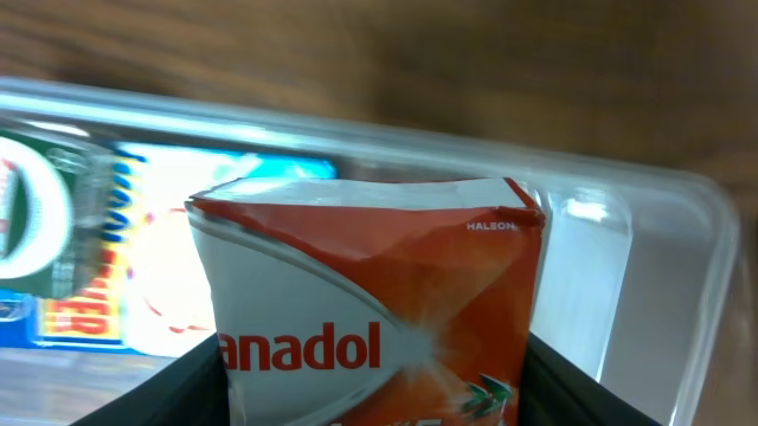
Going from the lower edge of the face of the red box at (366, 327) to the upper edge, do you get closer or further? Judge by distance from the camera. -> Closer
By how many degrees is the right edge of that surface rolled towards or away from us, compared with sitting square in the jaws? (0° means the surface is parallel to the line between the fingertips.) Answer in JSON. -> {"direction": "away", "degrees": 4}
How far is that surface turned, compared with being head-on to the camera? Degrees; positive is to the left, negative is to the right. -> -2
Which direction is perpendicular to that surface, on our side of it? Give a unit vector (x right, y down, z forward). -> (0.07, 0.12, -0.99)
